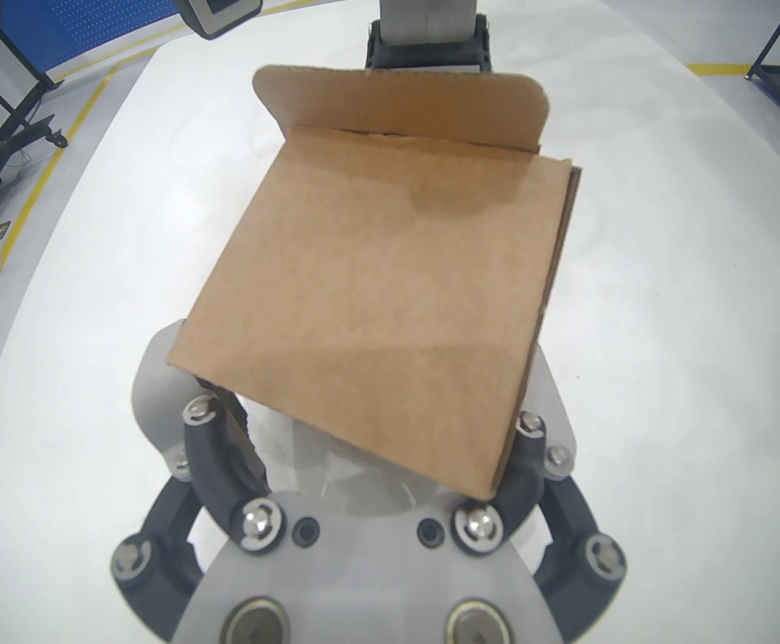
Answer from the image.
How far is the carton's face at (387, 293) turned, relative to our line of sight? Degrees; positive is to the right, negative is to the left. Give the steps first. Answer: Normal (right, down, forward): x=-0.05, y=-0.21, z=-0.98
Result: -3
